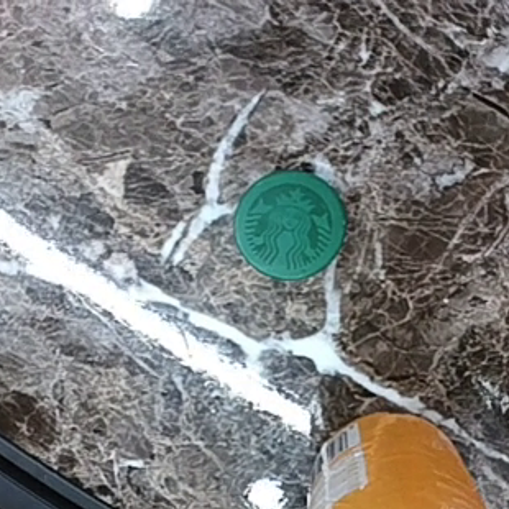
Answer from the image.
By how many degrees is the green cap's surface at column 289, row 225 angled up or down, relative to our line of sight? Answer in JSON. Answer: {"direction": "down", "degrees": 3}
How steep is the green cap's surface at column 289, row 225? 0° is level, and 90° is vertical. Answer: 1 degree
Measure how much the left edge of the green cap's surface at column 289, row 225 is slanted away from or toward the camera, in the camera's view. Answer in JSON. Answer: {"direction": "away", "degrees": 3}
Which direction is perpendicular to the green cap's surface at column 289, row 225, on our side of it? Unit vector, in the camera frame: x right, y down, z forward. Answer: x=-0.12, y=0.10, z=-0.99
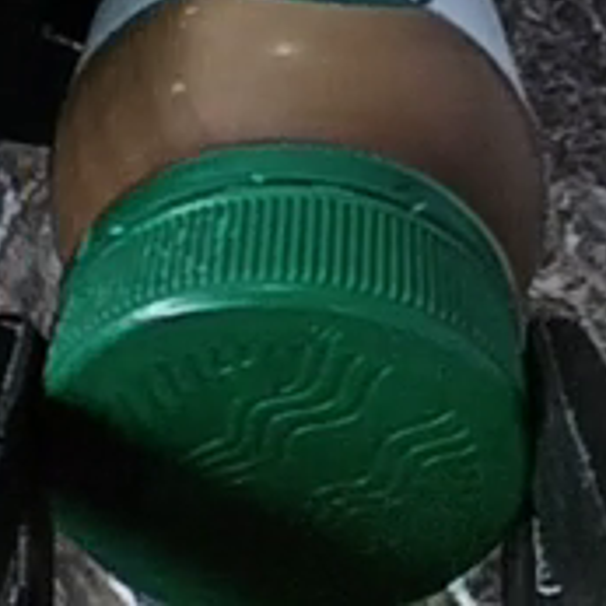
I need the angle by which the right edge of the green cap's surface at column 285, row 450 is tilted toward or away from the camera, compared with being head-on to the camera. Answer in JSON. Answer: {"direction": "toward", "degrees": 2}
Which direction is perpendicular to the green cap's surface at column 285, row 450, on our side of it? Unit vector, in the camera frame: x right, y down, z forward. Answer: x=-0.02, y=0.53, z=-0.85
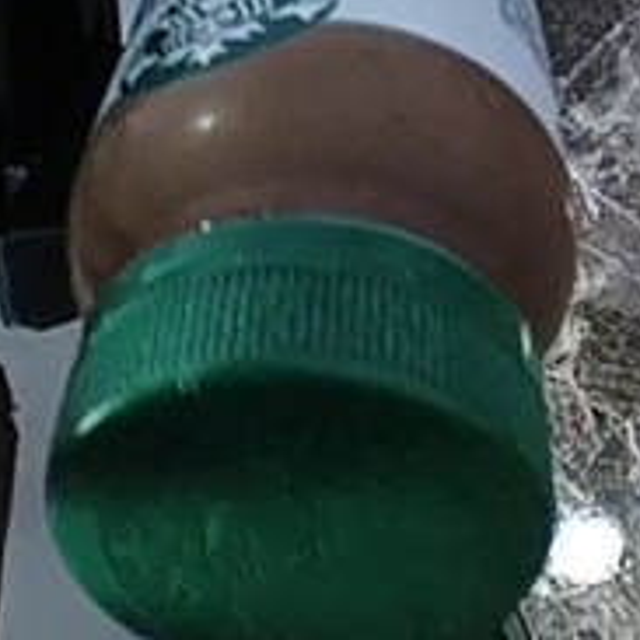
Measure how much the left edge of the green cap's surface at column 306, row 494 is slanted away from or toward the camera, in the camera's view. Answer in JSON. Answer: {"direction": "away", "degrees": 4}
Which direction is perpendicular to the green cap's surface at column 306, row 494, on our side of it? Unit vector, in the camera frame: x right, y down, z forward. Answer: x=-0.05, y=0.44, z=-0.90
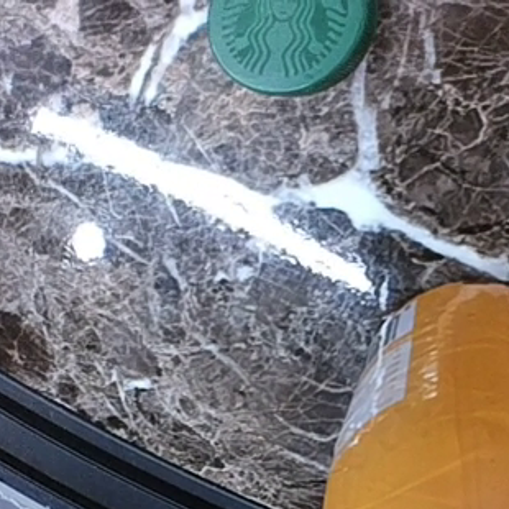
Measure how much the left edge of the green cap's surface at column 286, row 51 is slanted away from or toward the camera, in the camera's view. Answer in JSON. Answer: {"direction": "away", "degrees": 15}
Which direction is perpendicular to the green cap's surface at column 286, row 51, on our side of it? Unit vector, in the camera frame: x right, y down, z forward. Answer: x=-0.29, y=0.26, z=-0.92
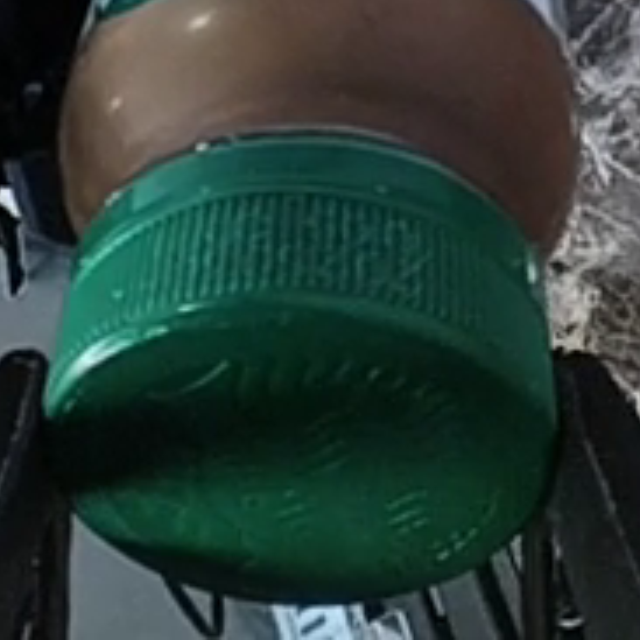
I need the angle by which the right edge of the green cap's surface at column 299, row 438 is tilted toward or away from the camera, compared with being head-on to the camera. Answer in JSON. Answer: {"direction": "toward", "degrees": 4}
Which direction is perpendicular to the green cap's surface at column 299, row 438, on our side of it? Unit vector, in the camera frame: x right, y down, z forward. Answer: x=-0.04, y=0.62, z=-0.78
